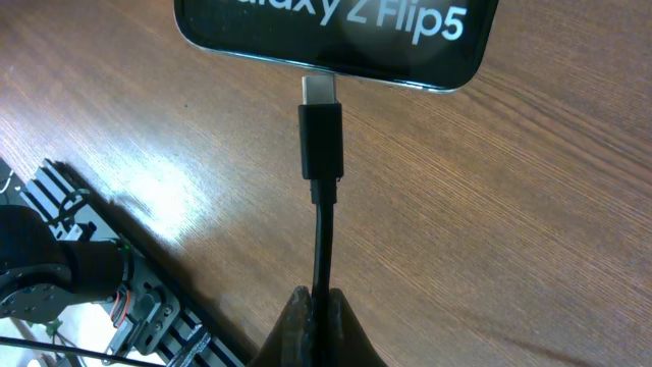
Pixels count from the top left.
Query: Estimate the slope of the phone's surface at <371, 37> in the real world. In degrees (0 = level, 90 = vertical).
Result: 30 deg
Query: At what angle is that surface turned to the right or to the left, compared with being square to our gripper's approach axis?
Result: left by 5 deg
